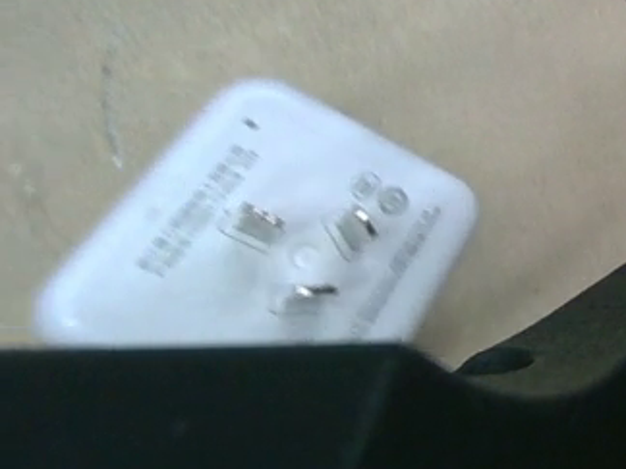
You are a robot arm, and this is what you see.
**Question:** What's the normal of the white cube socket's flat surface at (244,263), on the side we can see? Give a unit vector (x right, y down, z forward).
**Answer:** (0.09, -0.19, -0.98)

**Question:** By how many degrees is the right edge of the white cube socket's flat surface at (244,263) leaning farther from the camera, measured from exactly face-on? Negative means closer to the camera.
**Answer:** 2

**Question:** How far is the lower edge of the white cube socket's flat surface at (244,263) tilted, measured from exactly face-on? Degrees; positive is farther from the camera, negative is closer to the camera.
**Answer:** -10

